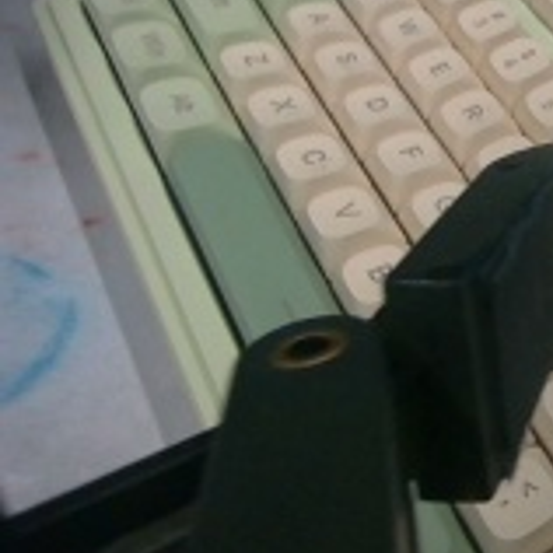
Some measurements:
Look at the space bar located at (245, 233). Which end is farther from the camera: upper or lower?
the upper end
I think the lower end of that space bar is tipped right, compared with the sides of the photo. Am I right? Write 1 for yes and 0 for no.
1
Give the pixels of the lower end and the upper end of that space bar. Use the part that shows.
(293, 330) and (195, 132)
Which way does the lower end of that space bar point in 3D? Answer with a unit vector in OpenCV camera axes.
[0.33, 0.72, -0.60]
